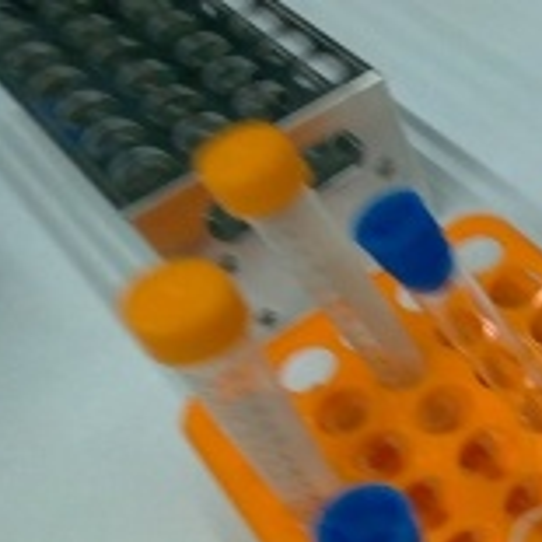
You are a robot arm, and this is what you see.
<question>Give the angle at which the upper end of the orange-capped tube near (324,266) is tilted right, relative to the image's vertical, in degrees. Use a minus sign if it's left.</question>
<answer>-37</answer>
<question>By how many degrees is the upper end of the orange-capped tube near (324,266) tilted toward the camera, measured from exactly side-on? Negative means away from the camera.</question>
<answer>39</answer>
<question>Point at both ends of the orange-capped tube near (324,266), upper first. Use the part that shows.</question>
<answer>(222,131) and (412,383)</answer>
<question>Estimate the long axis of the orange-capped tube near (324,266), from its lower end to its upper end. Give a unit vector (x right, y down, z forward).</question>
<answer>[-0.48, -0.64, -0.60]</answer>
